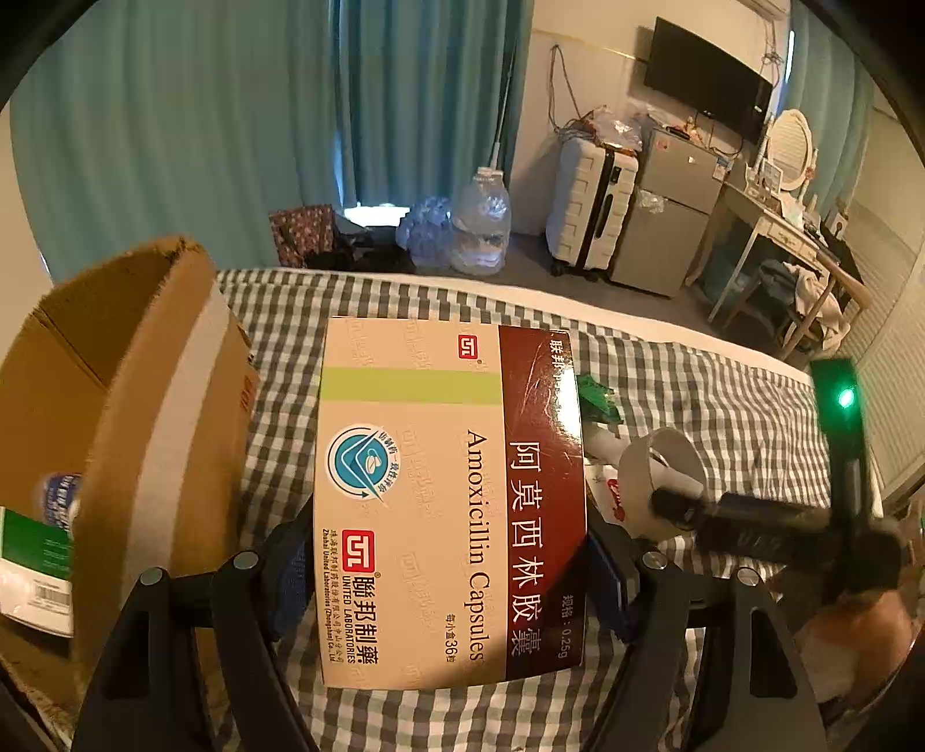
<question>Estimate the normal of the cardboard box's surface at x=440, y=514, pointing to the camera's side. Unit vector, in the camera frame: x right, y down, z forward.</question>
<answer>x=0.20, y=-0.36, z=-0.91</answer>
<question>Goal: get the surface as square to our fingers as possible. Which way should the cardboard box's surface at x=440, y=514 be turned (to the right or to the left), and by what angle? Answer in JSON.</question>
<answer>{"turn": "left", "degrees": 10}</answer>
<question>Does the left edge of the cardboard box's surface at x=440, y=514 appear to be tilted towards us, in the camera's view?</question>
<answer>Yes</answer>
